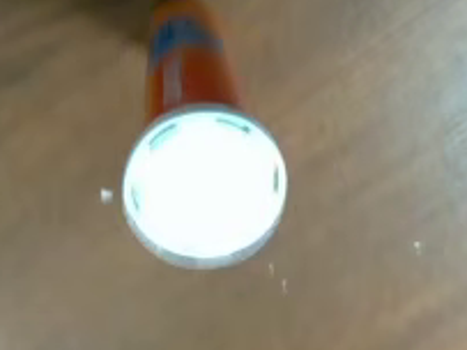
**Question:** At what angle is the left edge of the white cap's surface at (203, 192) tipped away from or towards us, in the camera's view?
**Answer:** 2° towards us

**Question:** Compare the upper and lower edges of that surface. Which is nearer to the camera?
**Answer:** the upper edge

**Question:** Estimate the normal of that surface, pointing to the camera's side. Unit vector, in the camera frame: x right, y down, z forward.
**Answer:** x=0.06, y=0.41, z=-0.91

